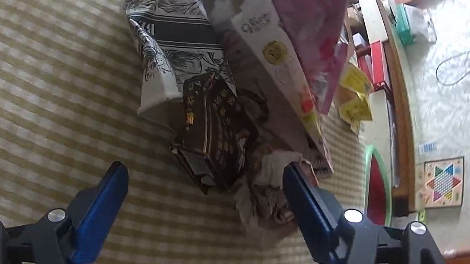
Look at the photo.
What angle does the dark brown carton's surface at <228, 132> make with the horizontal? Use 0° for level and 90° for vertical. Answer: 8°
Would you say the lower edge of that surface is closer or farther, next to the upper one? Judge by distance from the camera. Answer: closer
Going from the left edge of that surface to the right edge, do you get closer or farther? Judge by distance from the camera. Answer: farther
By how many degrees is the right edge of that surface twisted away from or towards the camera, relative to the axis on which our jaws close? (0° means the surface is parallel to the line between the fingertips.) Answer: 41° away from the camera
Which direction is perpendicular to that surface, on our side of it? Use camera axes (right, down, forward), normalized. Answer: x=0.74, y=-0.10, z=-0.66
